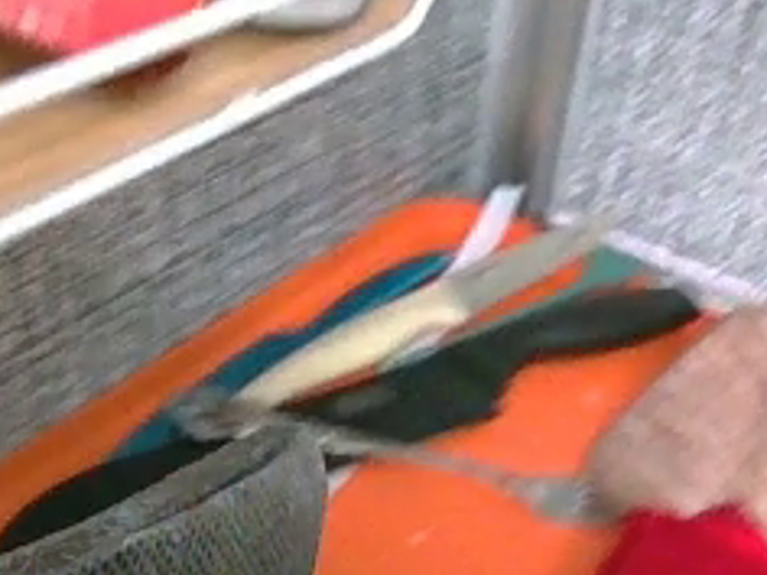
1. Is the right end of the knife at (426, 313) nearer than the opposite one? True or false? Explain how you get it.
Ends: right (602, 228); left (241, 402)
Axis, left to right (right, down, forward): (0.75, -0.34, 0.57)
Result: False.
